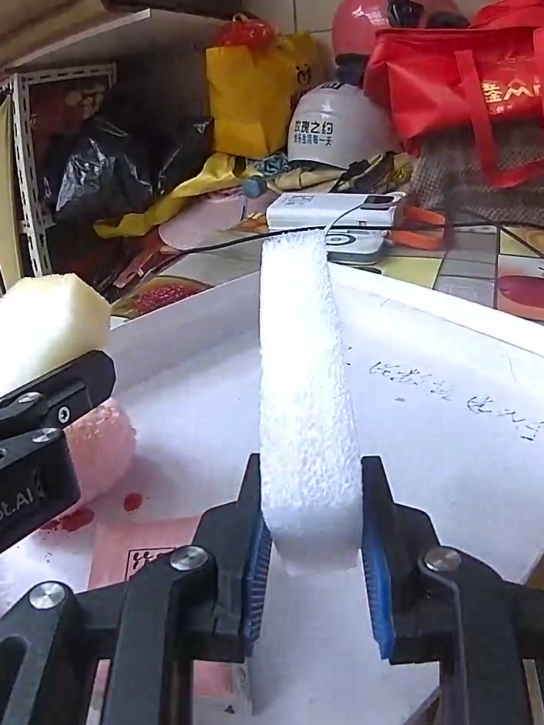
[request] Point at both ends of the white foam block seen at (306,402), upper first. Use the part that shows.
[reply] (296,231) and (316,572)
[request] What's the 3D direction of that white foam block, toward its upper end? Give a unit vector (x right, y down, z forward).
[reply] x=0.00, y=-0.77, z=0.64
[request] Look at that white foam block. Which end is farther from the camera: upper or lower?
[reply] upper
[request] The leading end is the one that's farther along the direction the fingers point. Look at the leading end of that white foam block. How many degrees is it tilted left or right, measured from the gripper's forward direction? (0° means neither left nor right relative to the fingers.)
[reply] 4° left
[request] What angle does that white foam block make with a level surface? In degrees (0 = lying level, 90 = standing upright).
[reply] 17°
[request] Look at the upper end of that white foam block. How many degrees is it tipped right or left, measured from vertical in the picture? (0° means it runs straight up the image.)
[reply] 3° left
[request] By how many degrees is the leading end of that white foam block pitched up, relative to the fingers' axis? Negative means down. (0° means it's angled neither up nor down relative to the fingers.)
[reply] 34
